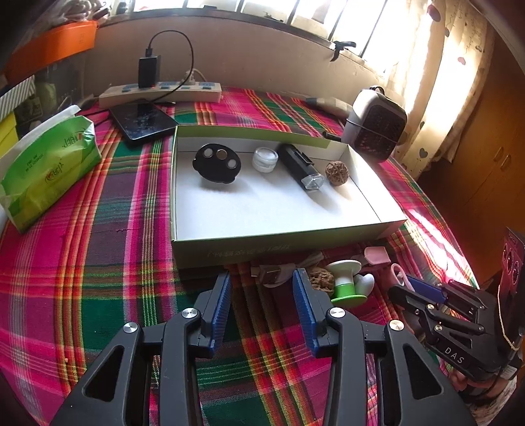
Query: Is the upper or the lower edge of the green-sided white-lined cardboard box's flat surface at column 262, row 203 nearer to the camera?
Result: The lower edge.
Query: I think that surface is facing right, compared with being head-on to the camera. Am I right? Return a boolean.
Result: True
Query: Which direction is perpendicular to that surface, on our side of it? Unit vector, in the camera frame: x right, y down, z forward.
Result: (0.27, -0.63, -0.73)
